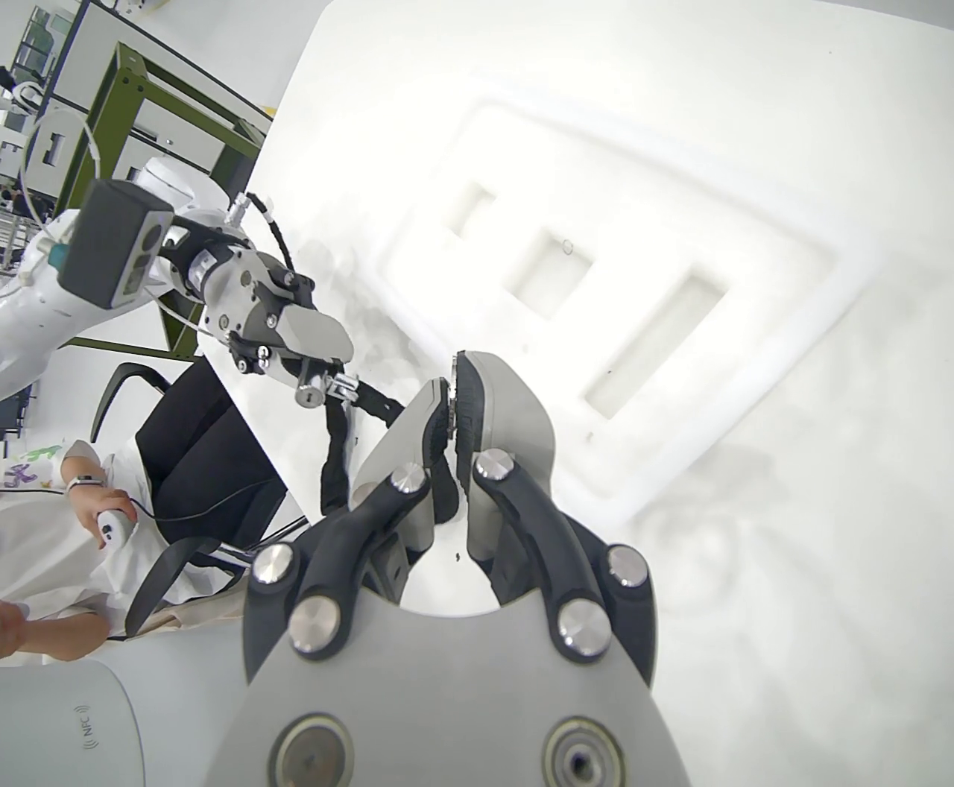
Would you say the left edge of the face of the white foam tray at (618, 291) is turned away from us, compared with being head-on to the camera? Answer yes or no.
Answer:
Yes
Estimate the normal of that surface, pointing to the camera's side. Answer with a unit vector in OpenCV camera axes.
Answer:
(-0.51, -0.06, -0.86)
